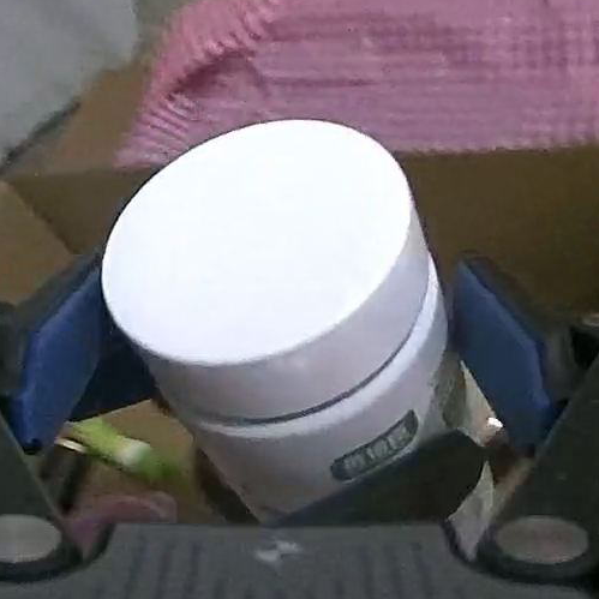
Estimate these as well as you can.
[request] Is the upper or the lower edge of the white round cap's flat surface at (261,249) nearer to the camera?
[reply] the lower edge
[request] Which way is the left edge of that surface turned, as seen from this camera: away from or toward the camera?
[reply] away from the camera
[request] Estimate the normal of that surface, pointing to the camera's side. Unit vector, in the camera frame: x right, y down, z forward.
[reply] (-0.26, -0.58, -0.77)
